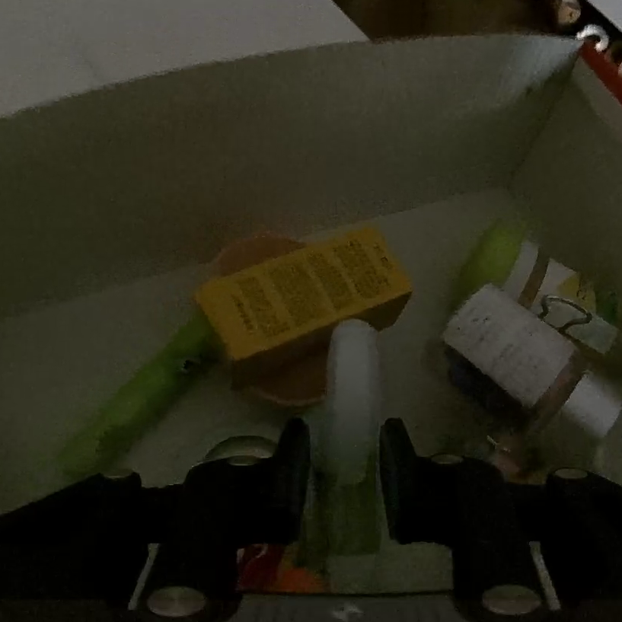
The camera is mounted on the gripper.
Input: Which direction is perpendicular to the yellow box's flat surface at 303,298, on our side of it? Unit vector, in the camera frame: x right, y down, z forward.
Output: [0.14, -0.42, -0.90]
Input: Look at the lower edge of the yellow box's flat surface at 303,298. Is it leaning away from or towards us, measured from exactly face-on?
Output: towards
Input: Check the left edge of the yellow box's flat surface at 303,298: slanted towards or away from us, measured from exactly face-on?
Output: towards
